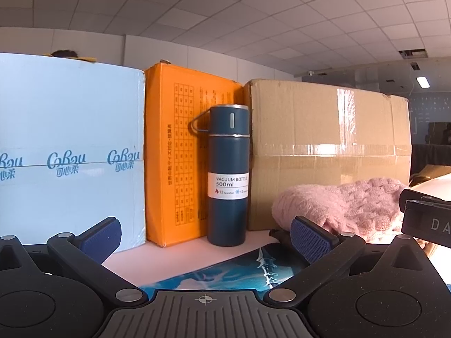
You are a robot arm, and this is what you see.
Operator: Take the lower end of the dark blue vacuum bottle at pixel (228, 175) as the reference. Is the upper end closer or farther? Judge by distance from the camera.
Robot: Closer.
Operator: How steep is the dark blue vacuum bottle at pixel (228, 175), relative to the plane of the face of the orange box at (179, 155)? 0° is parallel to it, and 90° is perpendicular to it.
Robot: 2 degrees.
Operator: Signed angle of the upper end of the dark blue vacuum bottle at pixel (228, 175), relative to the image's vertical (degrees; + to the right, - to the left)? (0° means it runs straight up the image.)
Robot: 2
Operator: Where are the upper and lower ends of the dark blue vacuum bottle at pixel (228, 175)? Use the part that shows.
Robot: (230, 104) and (226, 246)
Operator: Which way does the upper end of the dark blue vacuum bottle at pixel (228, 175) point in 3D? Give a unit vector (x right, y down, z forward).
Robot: x=0.03, y=-0.99, z=-0.10
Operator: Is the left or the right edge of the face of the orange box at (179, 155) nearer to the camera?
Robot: Left.
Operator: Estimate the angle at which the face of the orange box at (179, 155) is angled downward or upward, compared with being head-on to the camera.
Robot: 1 degree down.
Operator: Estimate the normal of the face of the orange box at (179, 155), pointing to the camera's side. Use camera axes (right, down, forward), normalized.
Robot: x=0.73, y=0.05, z=-0.68
